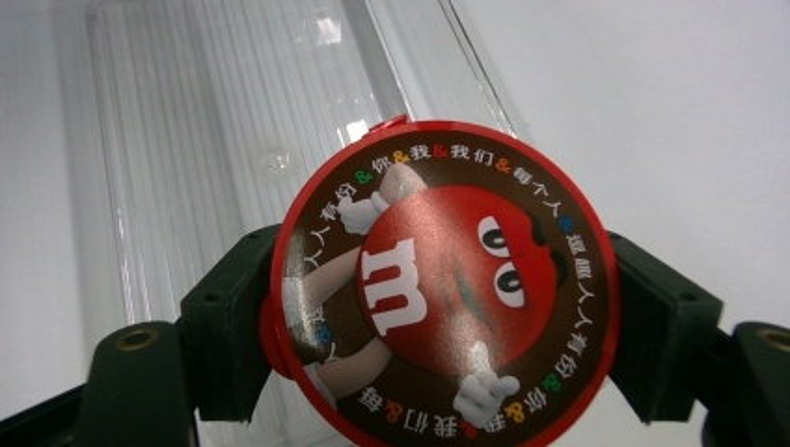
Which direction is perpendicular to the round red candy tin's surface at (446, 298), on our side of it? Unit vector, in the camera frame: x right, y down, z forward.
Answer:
[0.03, -0.22, -0.97]
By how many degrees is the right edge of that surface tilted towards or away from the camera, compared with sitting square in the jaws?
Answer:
Away from the camera by 1 deg
